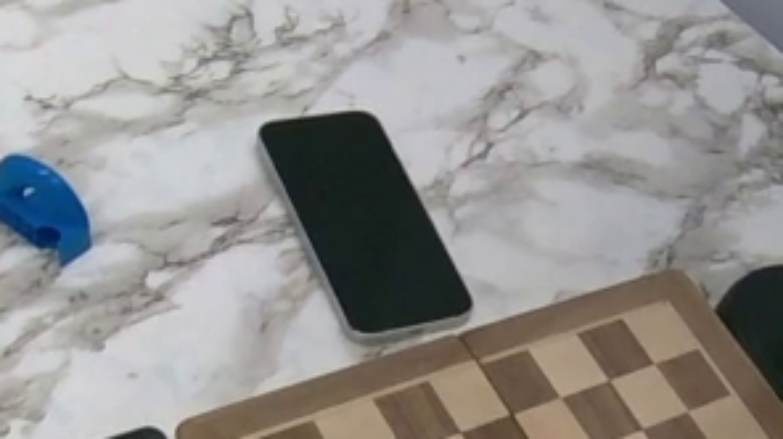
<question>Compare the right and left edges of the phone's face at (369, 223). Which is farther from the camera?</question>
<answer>The right edge</answer>
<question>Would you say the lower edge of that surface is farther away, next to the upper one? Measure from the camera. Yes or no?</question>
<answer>No</answer>
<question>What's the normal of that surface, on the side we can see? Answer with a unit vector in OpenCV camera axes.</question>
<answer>x=0.18, y=-0.69, z=-0.70</answer>
